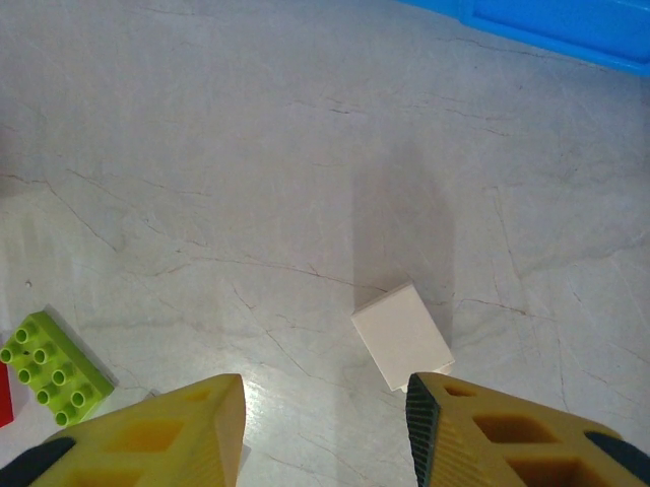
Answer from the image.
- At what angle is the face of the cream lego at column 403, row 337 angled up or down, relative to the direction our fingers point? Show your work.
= Normal (right, down, forward): [-0.19, 0.03, -0.98]
Fingers: [-0.01, -0.44, 0.90]
Result: Up by 24 degrees.
